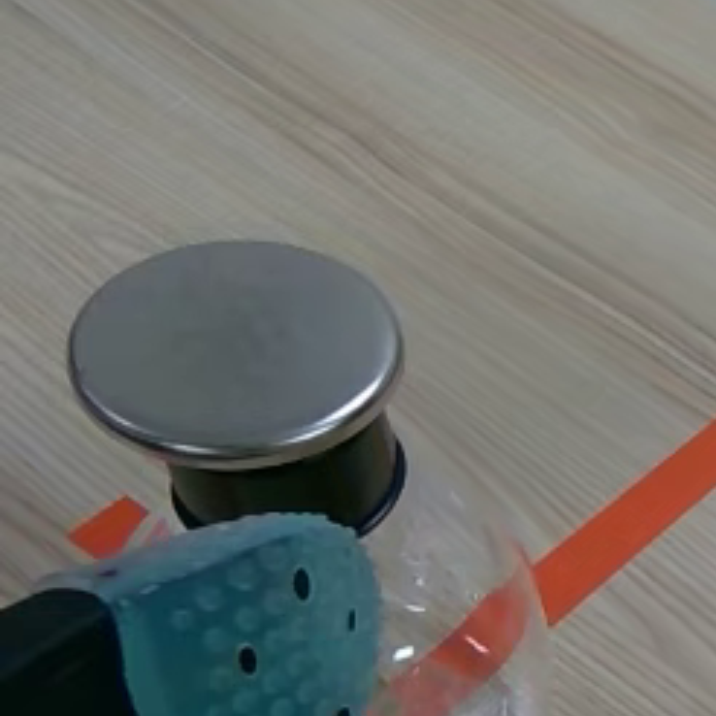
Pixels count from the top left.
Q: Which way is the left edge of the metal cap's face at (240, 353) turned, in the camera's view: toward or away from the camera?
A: away
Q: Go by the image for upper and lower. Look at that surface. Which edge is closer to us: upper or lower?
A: lower
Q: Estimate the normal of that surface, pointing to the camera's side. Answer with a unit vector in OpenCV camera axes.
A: x=-0.13, y=-0.69, z=-0.72
